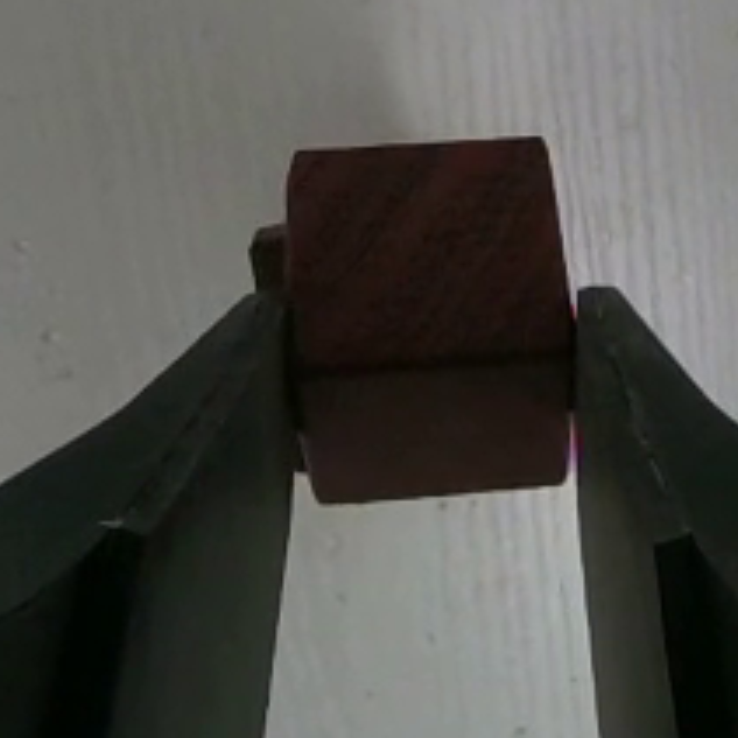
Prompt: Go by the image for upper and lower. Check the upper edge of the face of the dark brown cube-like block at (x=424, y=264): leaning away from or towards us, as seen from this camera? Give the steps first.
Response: Normal (right, down, forward): [-0.01, -0.31, -0.95]
Result: Away

